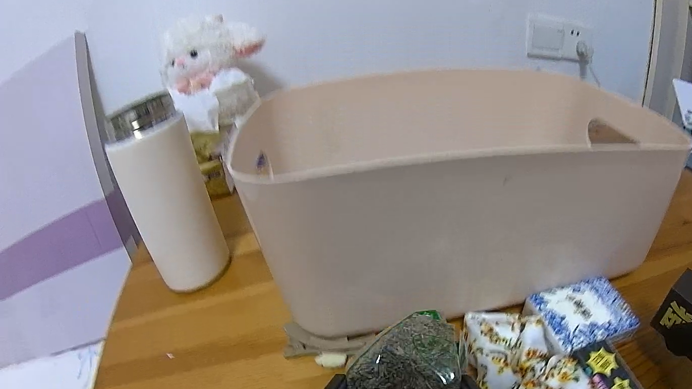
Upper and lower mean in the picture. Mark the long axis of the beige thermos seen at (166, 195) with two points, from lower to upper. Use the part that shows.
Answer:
(203, 287) and (138, 101)
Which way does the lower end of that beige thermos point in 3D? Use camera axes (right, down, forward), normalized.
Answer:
[0.10, 0.88, 0.47]
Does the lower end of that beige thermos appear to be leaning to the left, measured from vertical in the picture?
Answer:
No
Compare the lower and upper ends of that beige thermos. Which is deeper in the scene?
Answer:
The lower end
